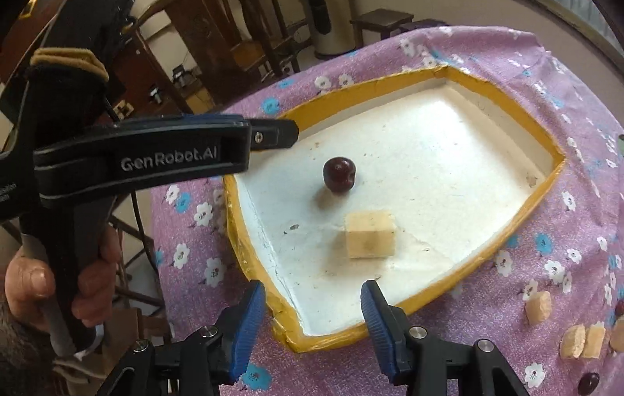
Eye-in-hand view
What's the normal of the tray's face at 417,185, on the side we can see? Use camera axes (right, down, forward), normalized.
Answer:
(-0.20, -0.51, -0.83)
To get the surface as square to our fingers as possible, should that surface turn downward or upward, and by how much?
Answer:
Turn it 40° down
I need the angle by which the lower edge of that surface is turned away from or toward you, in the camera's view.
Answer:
35° toward
